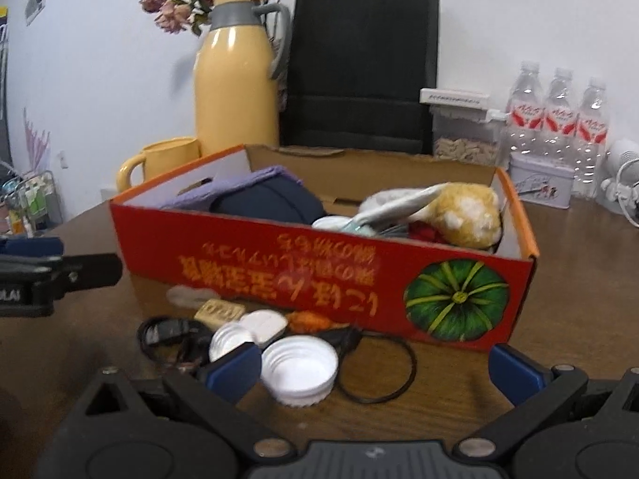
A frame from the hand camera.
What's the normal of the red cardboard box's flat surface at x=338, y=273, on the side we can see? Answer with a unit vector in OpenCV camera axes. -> x=-0.37, y=0.45, z=-0.81
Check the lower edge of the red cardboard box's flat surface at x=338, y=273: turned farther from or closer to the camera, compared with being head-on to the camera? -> Farther from the camera
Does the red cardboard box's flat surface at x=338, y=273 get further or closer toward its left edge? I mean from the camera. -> Further
